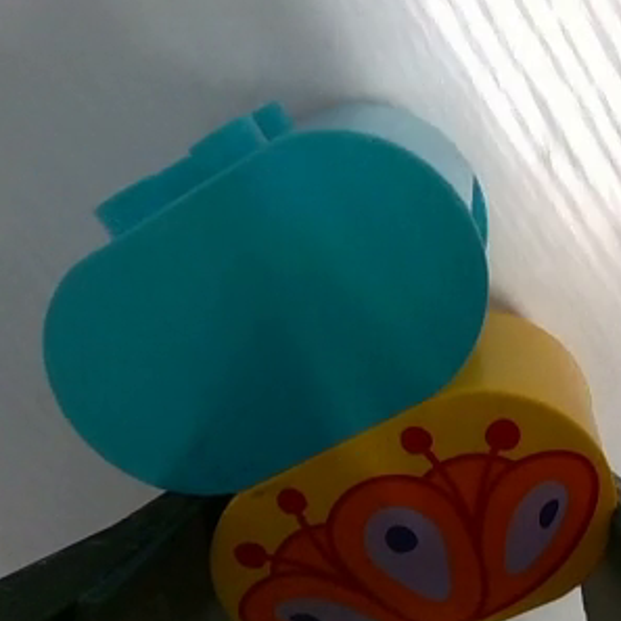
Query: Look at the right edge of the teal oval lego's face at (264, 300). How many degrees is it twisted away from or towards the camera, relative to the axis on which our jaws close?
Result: away by 2 degrees
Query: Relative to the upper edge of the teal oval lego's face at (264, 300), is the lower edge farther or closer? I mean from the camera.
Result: farther
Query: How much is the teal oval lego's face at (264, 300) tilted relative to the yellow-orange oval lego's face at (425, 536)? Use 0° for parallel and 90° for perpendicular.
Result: 4 degrees
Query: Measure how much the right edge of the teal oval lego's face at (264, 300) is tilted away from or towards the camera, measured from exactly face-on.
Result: towards by 10 degrees
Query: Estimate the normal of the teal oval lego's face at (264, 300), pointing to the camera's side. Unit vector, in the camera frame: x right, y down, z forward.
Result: [-0.12, 0.32, -0.94]
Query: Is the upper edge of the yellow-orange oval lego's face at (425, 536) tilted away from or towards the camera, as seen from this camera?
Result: towards
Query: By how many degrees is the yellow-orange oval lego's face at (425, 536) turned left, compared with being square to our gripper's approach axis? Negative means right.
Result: -3
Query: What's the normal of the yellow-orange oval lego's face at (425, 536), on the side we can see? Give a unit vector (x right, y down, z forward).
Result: [-0.10, 0.38, -0.92]
